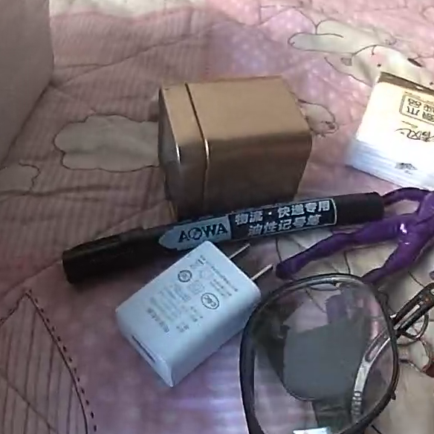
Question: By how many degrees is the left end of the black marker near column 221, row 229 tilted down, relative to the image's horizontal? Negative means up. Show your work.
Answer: Ends: left column 62, row 267; right column 383, row 204
Result: 11

